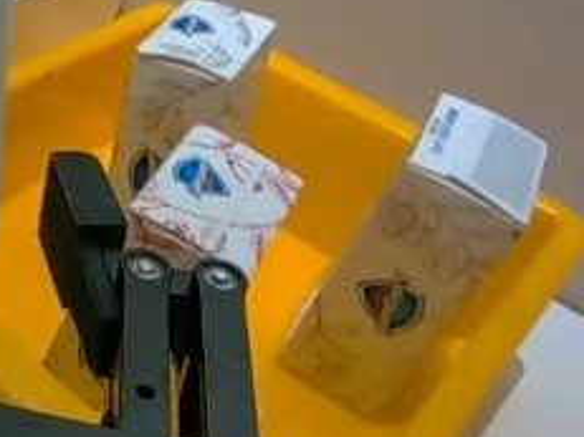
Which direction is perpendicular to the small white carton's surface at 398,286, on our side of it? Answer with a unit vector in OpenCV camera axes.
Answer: [-0.34, 0.44, -0.83]
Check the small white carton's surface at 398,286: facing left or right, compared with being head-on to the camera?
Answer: Left.
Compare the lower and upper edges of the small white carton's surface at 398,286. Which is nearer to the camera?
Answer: Upper.
